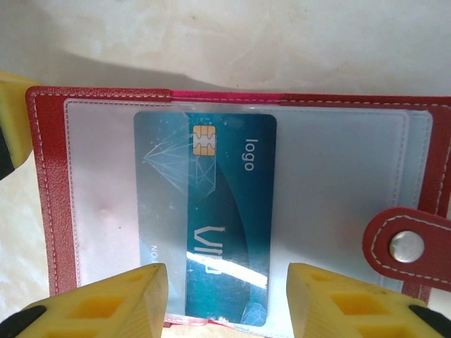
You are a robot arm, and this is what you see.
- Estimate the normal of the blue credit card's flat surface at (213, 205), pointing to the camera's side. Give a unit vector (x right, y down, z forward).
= [-0.18, 0.20, -0.96]
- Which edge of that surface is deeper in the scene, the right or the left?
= Left
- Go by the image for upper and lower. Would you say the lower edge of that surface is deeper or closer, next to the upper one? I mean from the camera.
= Deeper
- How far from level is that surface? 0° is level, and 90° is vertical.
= 5°
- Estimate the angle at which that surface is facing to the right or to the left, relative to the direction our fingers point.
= 11° left
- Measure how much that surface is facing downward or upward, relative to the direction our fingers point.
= 13° up
